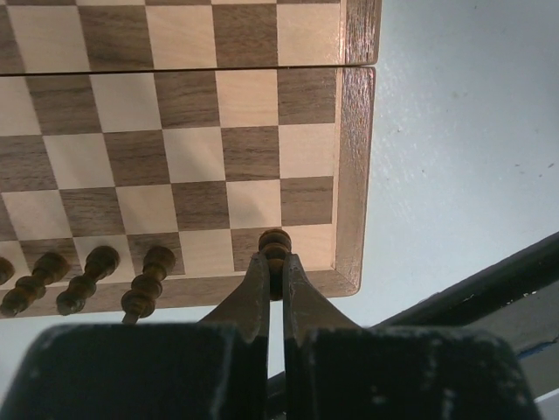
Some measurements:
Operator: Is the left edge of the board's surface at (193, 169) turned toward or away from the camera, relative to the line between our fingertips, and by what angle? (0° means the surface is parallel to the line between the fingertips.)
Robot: Toward the camera by 5°.
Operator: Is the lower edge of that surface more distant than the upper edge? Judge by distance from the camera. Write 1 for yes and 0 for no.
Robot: 1
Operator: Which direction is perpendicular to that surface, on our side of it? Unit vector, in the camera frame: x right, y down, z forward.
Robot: x=0.07, y=0.38, z=-0.92
